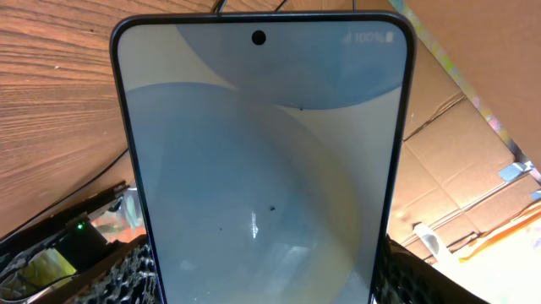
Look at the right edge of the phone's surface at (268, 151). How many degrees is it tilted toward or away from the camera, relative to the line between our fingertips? 3° toward.
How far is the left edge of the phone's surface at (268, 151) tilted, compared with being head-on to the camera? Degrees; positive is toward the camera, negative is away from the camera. -4
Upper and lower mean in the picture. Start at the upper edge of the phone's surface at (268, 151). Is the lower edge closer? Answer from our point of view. Nope.
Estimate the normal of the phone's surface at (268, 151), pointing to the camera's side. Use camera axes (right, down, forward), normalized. (-0.06, 0.33, -0.94)
